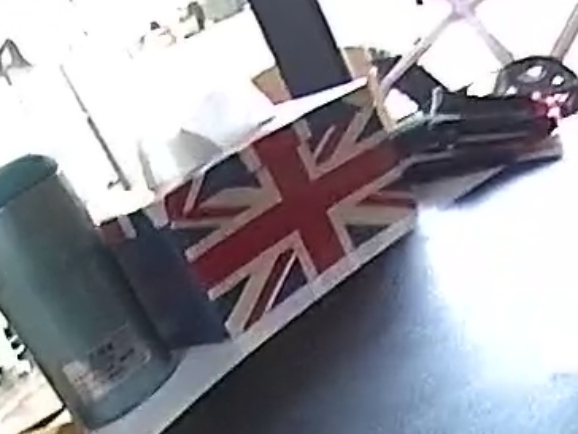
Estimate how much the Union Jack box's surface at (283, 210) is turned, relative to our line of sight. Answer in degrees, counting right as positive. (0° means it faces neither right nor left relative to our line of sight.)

36

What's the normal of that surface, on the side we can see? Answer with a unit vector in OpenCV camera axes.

x=0.59, y=-0.11, z=-0.80

